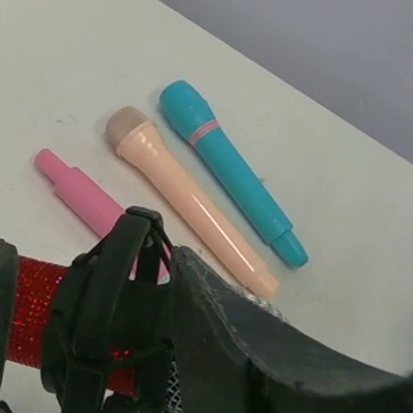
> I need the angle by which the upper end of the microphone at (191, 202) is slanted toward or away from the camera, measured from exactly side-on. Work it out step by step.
Ends: upper (113, 114); lower (272, 294)
Axis, lower to upper (right, down, forward): x=-0.66, y=-0.75, z=0.06
Result: 5 degrees away from the camera
